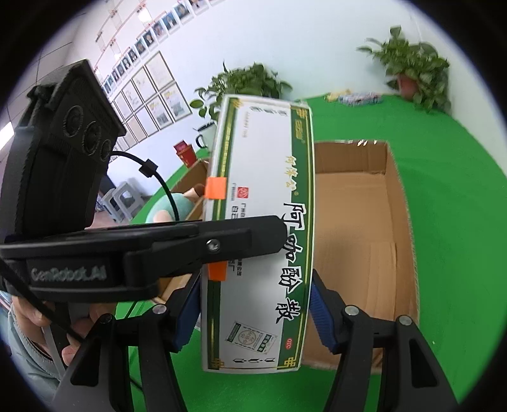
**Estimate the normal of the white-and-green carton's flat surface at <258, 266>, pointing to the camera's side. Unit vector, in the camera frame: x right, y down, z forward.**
x=0.11, y=-0.20, z=-0.97

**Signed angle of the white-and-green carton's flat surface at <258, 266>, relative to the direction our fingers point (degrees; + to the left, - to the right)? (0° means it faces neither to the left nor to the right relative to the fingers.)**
-7

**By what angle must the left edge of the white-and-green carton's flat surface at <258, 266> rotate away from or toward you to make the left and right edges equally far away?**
Turn it 8 degrees away from me.

